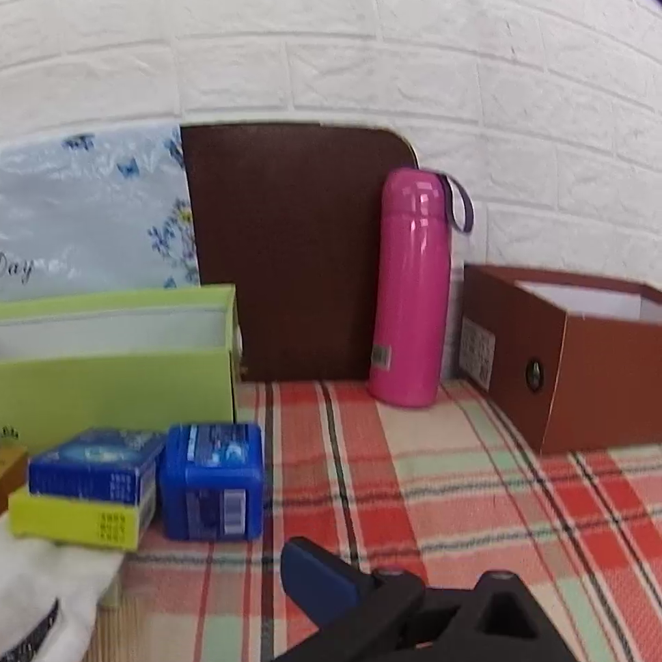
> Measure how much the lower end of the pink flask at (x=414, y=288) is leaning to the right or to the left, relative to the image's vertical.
Left by 7°
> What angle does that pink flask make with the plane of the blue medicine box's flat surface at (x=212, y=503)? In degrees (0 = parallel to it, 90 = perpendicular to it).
13°
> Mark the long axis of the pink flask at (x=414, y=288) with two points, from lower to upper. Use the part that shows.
(x=395, y=405) and (x=422, y=170)
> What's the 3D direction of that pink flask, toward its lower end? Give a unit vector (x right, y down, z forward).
x=-0.15, y=0.98, z=0.09
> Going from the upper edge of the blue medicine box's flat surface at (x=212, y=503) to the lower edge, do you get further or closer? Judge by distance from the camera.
Further
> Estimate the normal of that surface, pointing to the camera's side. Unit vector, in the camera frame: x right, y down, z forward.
x=0.18, y=0.33, z=-0.92
